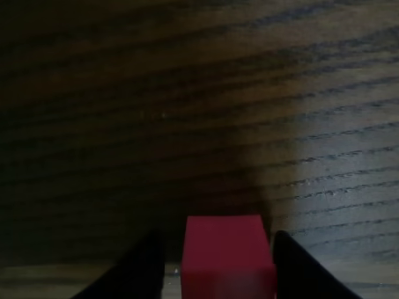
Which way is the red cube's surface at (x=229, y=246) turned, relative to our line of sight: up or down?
Up.
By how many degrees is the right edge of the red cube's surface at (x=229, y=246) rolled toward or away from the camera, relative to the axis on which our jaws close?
2 degrees toward.
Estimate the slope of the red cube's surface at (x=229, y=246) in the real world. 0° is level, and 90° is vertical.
87 degrees.
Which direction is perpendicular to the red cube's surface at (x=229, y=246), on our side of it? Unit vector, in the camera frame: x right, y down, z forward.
x=-0.02, y=-0.94, z=-0.35
